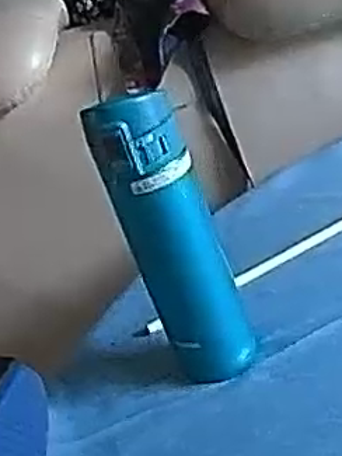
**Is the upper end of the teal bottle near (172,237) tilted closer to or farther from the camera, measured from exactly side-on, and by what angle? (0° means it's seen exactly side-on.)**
closer to the camera by 27 degrees

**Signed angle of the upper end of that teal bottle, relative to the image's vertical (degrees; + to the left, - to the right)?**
20

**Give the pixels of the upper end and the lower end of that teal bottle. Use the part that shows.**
(123,93) and (225,379)

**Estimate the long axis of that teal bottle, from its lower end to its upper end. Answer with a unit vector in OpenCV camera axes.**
[-0.30, -0.85, -0.44]

